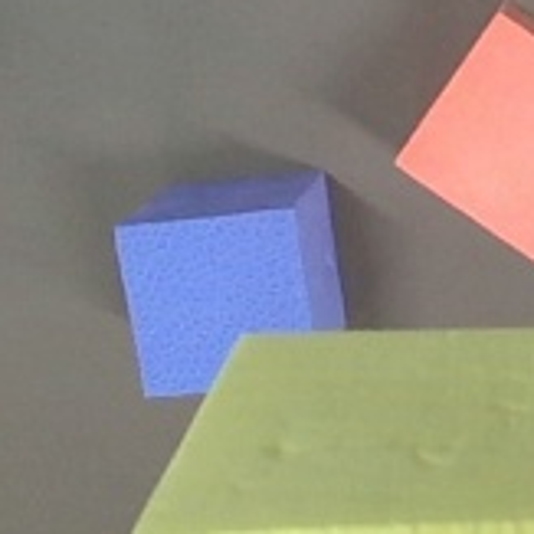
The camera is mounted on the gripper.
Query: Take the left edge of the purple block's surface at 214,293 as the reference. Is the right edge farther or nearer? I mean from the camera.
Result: nearer
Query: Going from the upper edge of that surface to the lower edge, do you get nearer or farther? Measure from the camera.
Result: farther
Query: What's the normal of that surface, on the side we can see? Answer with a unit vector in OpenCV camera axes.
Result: [-0.21, 0.28, -0.94]
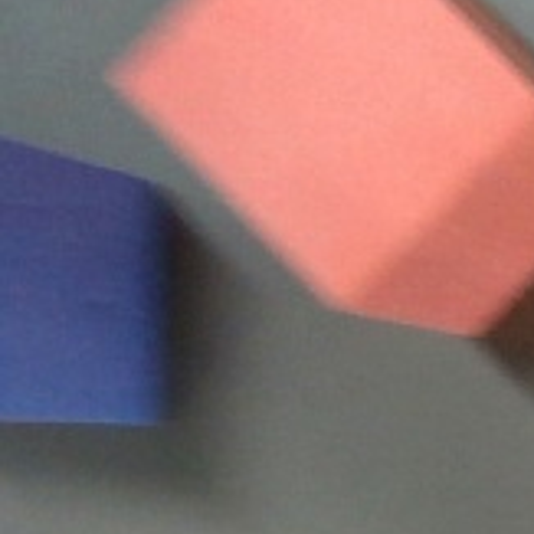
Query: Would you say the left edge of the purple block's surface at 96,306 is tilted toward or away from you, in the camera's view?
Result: toward me
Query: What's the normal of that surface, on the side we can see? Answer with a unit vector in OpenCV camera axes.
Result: [0.84, 0.04, -0.54]
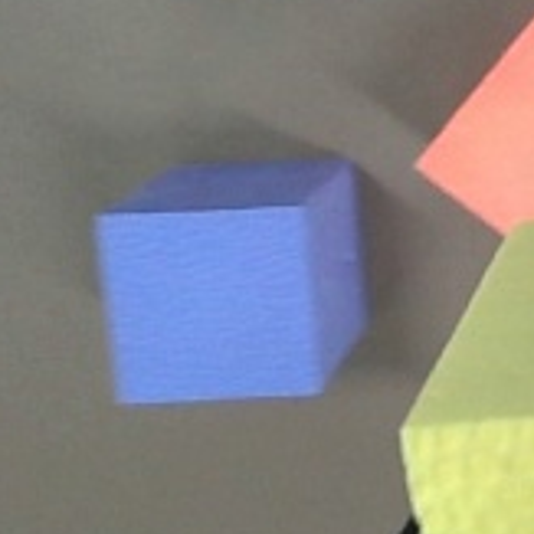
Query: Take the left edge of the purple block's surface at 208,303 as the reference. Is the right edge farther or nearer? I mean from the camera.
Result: nearer
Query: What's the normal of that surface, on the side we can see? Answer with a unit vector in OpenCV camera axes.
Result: [-0.29, 0.31, -0.91]
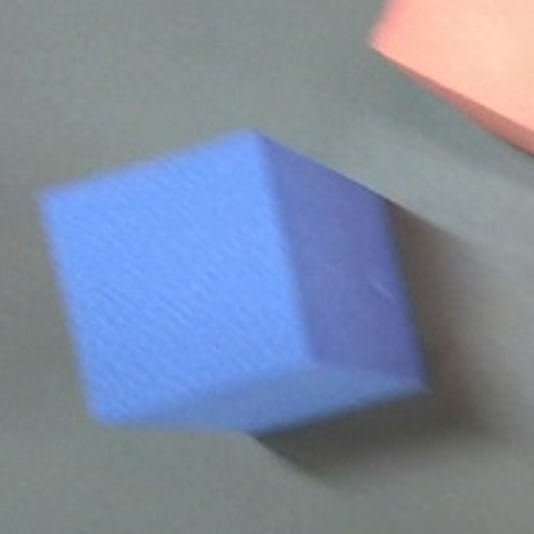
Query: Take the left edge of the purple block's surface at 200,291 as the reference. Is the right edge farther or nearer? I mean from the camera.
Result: nearer
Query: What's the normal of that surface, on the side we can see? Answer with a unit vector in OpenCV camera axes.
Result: [-0.55, -0.17, -0.82]
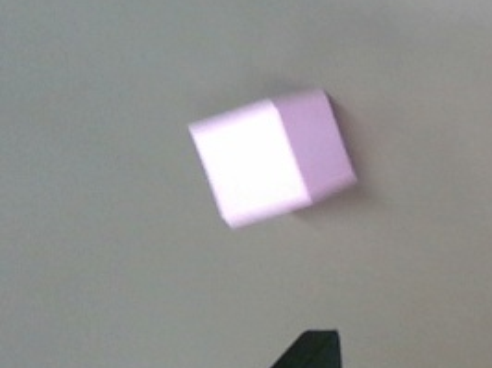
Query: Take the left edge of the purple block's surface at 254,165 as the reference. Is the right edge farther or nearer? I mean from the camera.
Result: nearer
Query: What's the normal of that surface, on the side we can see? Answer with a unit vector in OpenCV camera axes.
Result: [-0.55, 0.23, -0.80]
